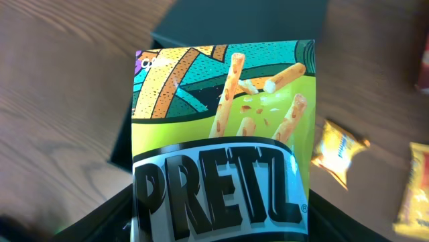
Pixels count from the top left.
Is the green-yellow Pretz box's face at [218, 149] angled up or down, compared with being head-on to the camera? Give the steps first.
Normal (right, down, forward): x=-0.06, y=-0.35, z=-0.93
Result: Up.
